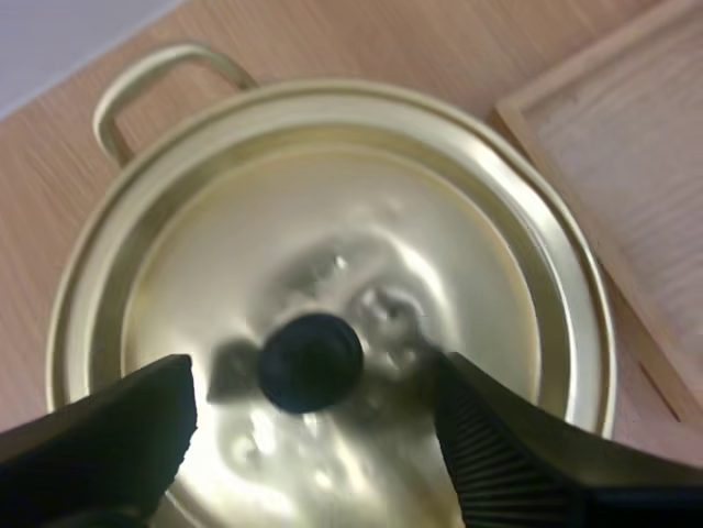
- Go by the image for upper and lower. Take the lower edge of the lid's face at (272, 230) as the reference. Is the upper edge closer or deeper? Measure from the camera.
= deeper
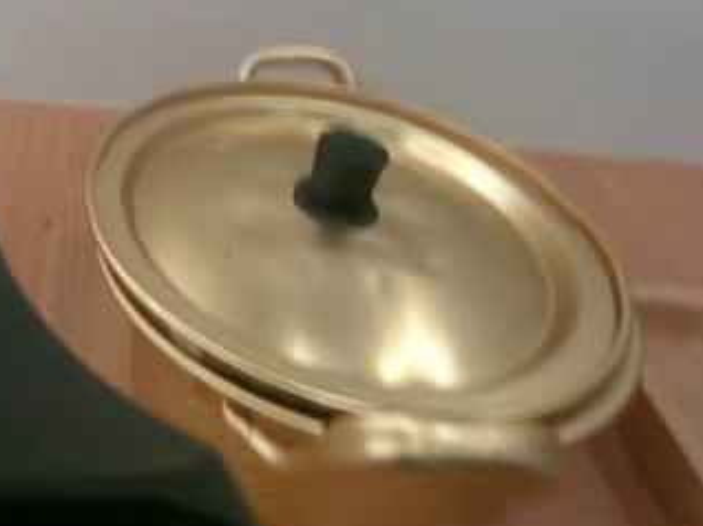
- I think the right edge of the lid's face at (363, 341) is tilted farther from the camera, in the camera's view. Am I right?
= yes
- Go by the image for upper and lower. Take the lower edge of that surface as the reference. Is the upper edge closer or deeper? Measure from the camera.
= deeper
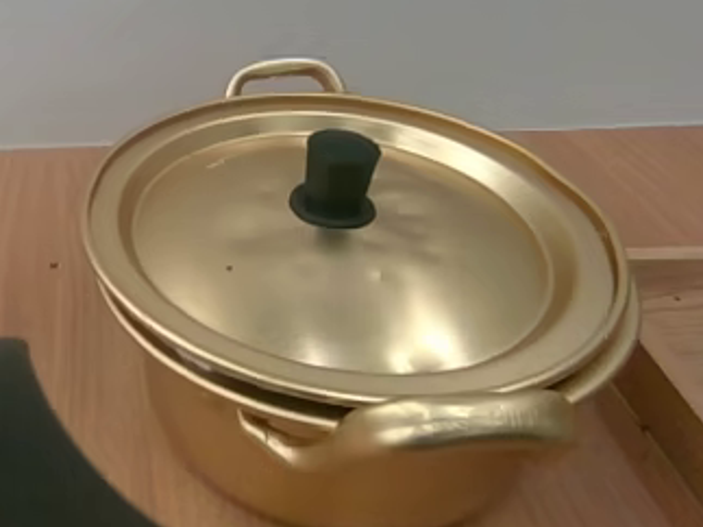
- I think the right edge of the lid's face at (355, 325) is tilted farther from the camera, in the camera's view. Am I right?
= yes
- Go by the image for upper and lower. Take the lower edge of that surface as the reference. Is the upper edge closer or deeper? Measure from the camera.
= deeper
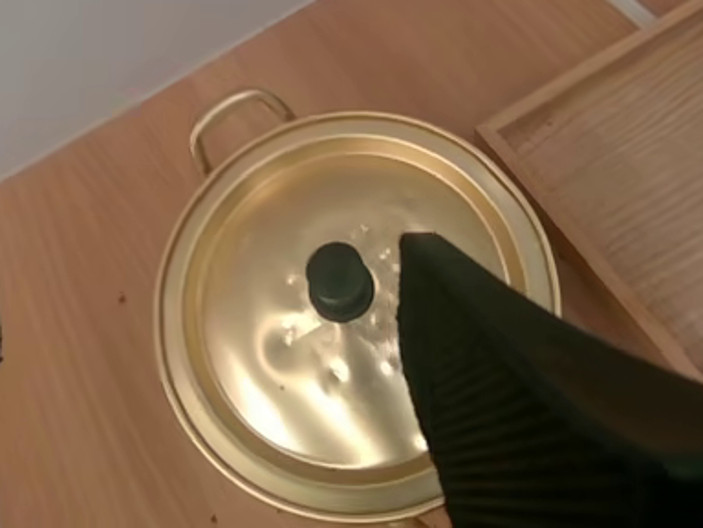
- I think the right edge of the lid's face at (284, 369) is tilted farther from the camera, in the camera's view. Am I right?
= no
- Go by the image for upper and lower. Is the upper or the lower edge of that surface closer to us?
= the lower edge
